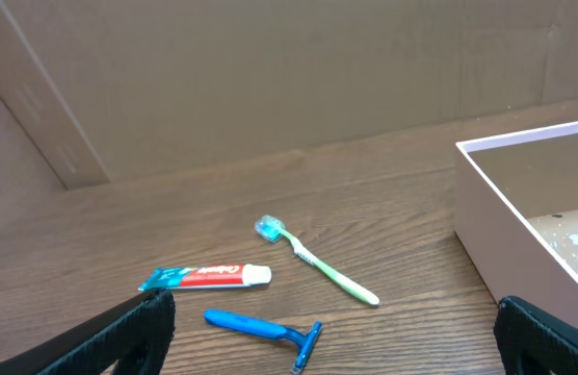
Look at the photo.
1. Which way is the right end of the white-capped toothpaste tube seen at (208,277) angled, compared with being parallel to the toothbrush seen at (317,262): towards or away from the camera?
Away.
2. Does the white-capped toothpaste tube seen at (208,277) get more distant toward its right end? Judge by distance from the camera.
No.
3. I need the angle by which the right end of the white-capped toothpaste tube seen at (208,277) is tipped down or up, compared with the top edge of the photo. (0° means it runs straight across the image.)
Up by 2 degrees.
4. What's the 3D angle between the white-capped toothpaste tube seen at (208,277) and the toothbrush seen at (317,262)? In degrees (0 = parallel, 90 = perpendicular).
41 degrees.
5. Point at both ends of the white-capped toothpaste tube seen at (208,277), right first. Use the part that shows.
(270,275) and (139,280)
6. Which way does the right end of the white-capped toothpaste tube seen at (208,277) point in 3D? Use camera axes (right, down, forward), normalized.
x=0.92, y=-0.10, z=-0.38
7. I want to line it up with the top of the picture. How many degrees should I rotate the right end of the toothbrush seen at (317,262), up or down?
Turn it up by 37 degrees.
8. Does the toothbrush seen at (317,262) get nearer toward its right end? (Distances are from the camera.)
Yes.
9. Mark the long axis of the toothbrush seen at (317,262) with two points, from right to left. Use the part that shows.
(376,307) and (260,218)
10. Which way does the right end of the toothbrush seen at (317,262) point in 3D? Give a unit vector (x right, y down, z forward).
x=0.53, y=0.30, z=-0.79
